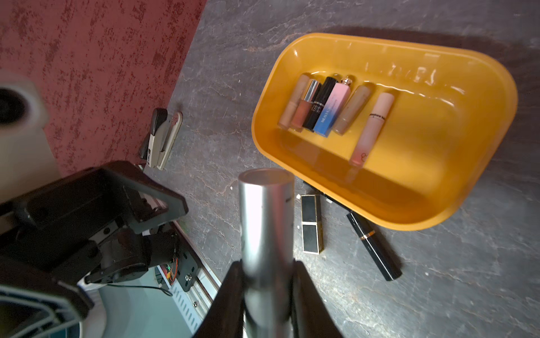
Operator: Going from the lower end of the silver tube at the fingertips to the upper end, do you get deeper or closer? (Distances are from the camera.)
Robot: Closer
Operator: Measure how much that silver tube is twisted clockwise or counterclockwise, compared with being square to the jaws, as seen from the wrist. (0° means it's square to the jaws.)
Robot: 0 deg
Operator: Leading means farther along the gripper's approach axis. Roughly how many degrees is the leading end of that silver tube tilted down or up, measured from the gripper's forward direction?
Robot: 74 deg up
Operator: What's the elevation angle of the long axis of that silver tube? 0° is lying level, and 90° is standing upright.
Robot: 16 deg
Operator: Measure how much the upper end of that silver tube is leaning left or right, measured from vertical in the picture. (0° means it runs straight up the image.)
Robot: 0 deg
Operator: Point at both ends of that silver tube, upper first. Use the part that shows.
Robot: 267,168 and 267,336
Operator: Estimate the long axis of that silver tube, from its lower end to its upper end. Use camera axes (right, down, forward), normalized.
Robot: x=0.00, y=-0.98, z=-0.20
